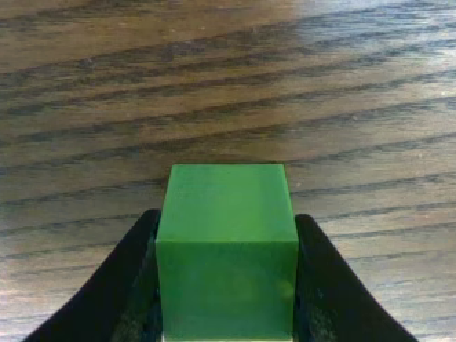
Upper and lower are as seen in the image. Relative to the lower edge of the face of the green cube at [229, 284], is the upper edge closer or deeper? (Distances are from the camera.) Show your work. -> Normal (right, down, forward): x=0.00, y=0.40, z=-0.92
Result: closer
